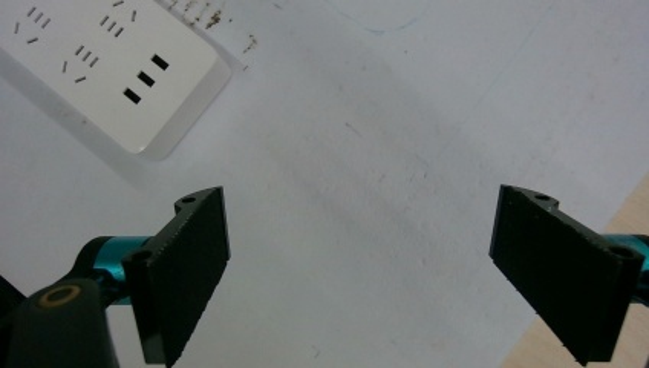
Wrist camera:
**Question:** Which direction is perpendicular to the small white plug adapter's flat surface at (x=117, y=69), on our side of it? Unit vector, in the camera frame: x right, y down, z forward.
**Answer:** [-0.03, -0.06, -1.00]

